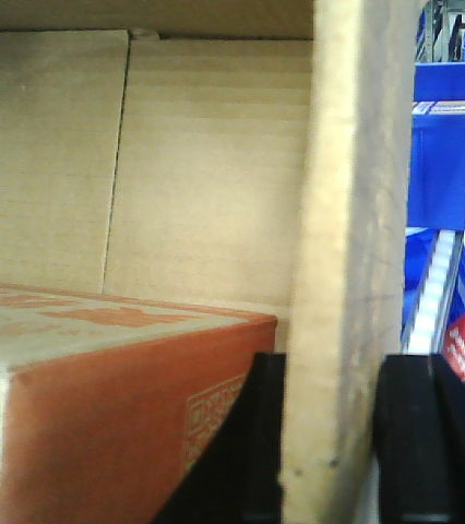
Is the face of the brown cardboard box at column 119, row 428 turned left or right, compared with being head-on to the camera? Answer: Right
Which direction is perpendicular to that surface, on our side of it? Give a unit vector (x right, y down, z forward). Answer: [0.92, 0.07, -0.39]
